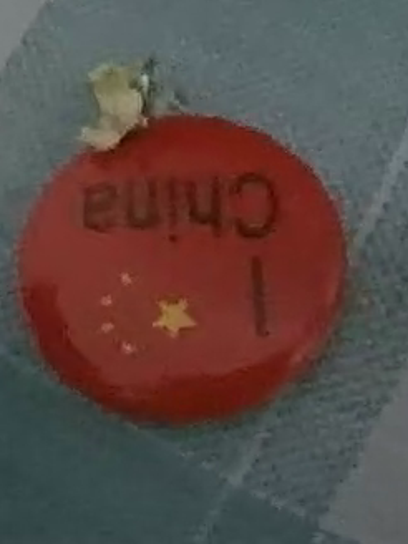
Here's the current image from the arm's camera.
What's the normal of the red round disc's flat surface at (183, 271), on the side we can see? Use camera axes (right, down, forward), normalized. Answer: (-0.12, -0.26, -0.96)
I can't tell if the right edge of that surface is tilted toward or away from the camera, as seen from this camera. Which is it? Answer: Toward.
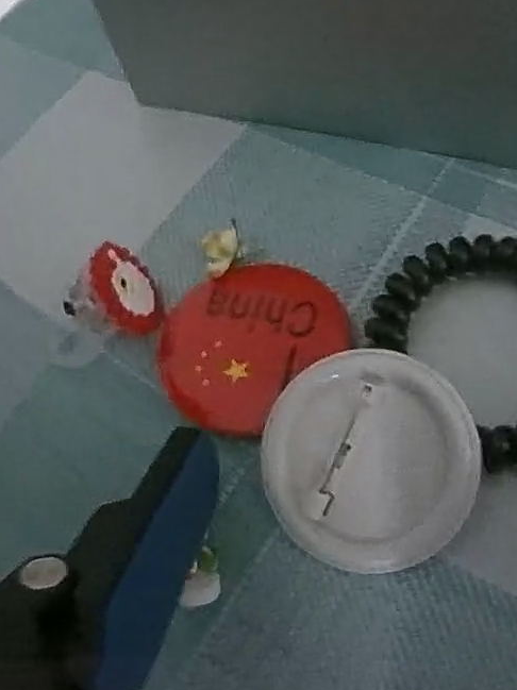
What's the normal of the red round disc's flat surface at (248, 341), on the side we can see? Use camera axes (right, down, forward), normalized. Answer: (-0.21, -0.48, -0.85)
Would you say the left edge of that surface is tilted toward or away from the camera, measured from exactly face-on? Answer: Away.
